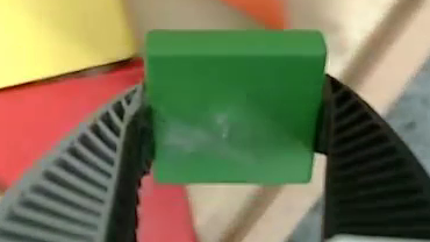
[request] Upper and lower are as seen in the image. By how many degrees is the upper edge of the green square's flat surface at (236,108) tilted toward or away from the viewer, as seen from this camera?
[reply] 33 deg toward
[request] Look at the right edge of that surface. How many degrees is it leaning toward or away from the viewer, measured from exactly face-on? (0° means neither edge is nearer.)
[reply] 2 deg toward
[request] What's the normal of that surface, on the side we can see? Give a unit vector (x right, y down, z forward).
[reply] [-0.06, 0.56, -0.82]
